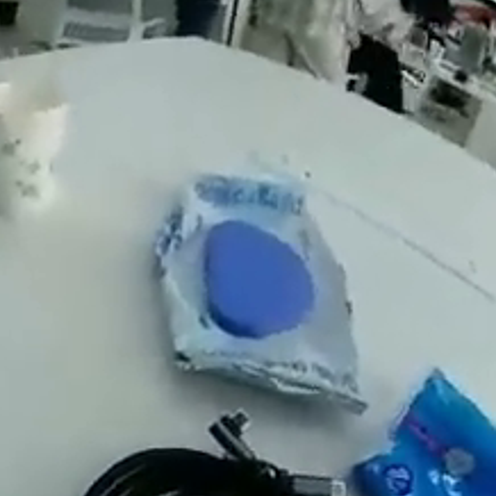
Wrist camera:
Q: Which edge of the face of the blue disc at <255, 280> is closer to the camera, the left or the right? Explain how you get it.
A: Normal (right, down, forward): x=0.29, y=-0.79, z=-0.54
Result: the left edge
